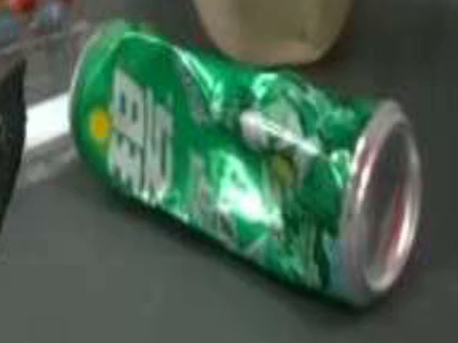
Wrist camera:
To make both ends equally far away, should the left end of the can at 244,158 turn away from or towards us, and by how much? turn it towards us by 34 degrees
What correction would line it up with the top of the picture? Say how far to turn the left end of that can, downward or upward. turn it downward by 24 degrees
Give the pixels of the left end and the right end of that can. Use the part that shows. 72,81 and 415,235
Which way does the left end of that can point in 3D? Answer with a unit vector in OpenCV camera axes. x=-0.79, y=-0.28, z=0.54
